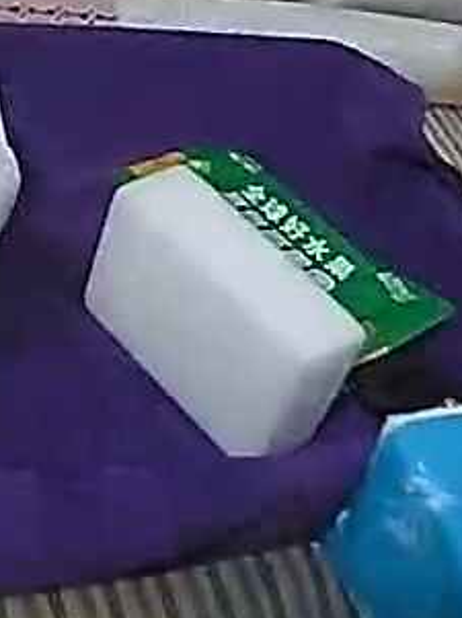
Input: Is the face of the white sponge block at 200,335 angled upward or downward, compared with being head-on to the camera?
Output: Down
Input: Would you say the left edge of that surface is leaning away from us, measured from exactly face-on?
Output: Yes
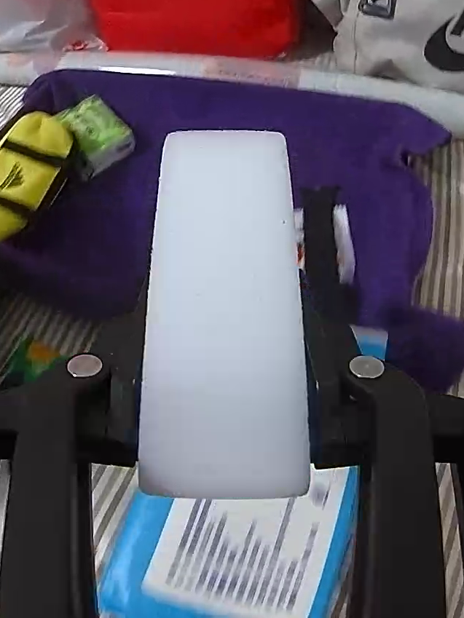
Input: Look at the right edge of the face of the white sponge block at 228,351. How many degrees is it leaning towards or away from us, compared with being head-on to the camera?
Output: Towards by 7 deg
